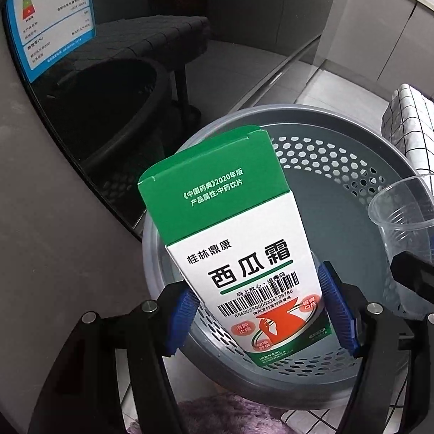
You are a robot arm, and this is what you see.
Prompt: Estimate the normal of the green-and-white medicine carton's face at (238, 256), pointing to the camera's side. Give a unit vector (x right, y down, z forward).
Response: [0.08, 0.26, -0.96]

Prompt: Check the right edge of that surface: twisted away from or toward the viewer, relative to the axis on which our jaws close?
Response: Away

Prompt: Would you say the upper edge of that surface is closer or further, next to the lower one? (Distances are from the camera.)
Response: Closer

